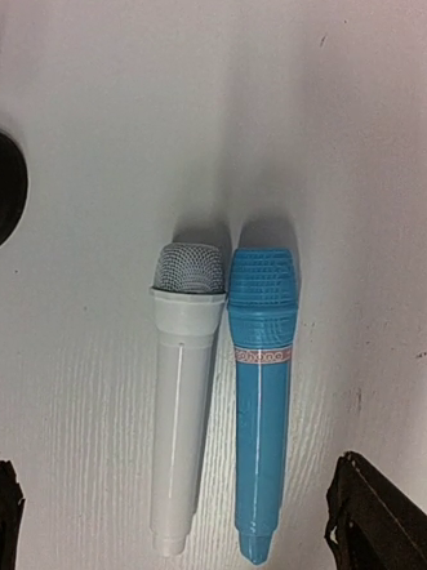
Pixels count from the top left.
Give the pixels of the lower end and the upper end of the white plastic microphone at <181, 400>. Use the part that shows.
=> <169, 556> and <191, 243>
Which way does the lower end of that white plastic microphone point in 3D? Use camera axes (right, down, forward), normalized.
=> (-0.07, 0.98, 0.17)
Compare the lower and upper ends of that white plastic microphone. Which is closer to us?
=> upper
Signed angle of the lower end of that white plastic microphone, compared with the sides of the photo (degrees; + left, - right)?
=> 4
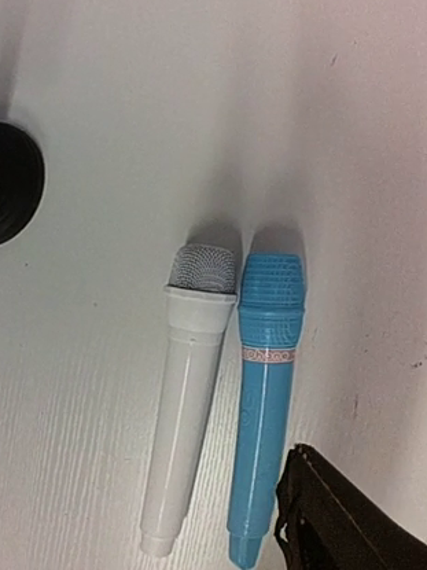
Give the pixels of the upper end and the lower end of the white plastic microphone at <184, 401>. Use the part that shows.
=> <207, 245> and <154, 556>
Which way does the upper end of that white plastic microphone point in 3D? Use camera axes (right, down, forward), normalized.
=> (0.13, -0.99, -0.10)
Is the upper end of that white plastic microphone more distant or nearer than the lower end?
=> nearer
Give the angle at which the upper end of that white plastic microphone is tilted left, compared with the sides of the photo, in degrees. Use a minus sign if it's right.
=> -10
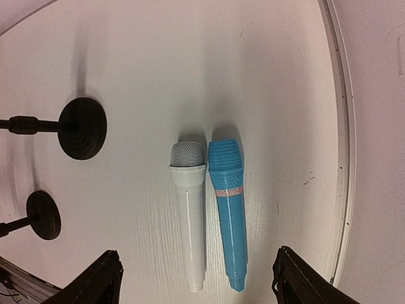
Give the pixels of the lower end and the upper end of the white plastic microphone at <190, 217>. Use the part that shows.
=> <197, 292> and <184, 142>
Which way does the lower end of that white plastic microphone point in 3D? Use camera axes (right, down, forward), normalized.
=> (0.06, 0.99, 0.16)
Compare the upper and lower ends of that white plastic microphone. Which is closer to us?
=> upper
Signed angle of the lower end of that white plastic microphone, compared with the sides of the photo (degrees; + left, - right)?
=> -5
